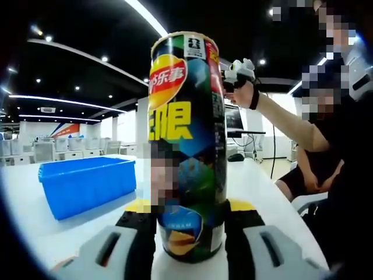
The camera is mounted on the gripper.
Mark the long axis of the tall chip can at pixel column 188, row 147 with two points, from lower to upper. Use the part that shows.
column 192, row 262 and column 185, row 31

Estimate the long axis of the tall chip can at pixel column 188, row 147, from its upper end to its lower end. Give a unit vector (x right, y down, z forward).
x=0.03, y=1.00, z=-0.02

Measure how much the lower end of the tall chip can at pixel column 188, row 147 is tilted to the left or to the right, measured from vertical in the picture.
2° to the right

